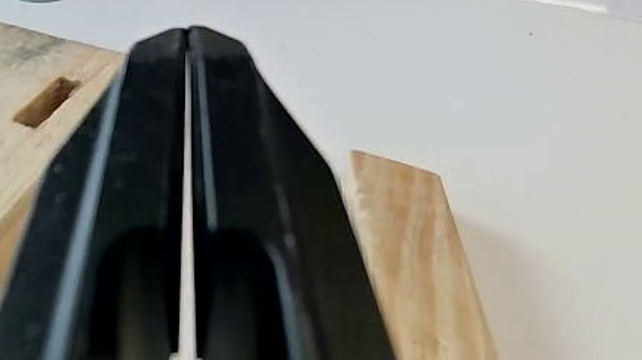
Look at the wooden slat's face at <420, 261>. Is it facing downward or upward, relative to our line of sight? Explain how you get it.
Normal (right, down, forward): x=0.18, y=-0.65, z=-0.74
Result: upward
